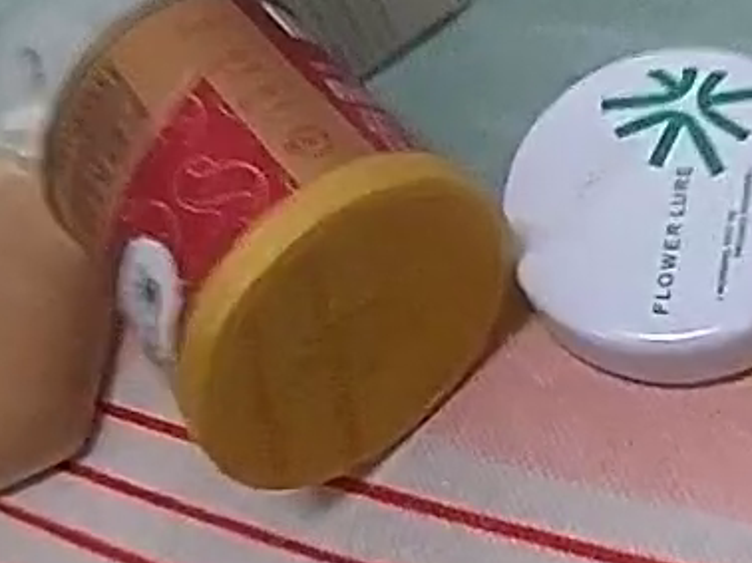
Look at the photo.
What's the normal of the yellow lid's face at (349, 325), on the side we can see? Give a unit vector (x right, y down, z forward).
(0.54, 0.57, -0.62)

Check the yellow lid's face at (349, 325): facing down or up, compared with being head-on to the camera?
Down.

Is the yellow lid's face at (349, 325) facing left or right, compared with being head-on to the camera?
Right.

